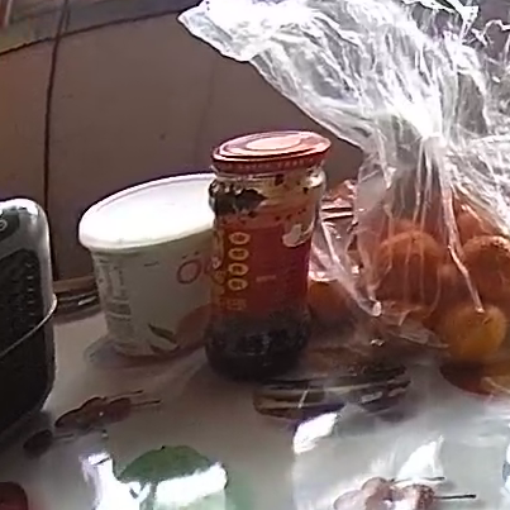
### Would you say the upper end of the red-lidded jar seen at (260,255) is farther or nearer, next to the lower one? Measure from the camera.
nearer

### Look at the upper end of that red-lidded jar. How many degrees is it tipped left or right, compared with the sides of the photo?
3° right

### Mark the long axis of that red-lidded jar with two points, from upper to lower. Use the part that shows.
(272,131) and (258,381)

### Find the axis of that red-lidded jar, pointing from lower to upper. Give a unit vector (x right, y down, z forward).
[-0.04, -0.94, -0.34]

